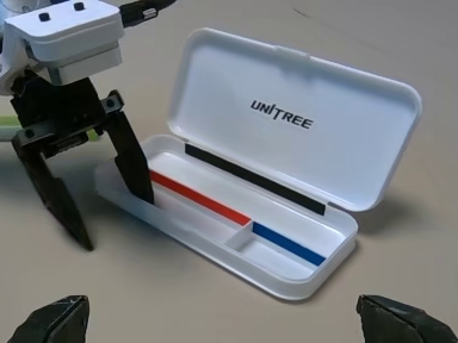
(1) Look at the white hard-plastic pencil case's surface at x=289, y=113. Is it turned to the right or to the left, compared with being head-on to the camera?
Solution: Left.
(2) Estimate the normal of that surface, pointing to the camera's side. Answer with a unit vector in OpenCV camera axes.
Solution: (-0.54, -0.03, -0.84)
